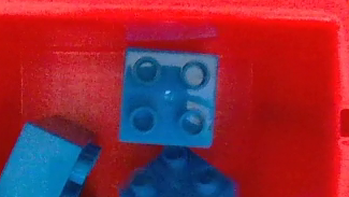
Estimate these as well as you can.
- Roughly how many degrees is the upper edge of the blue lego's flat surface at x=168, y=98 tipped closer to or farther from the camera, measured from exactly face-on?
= Closer by 5 deg.
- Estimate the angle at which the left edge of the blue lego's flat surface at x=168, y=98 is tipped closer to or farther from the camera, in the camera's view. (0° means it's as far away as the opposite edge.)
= Farther by 1 deg.
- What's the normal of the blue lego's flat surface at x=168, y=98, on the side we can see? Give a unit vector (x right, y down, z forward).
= (0.01, 0.08, -1.00)
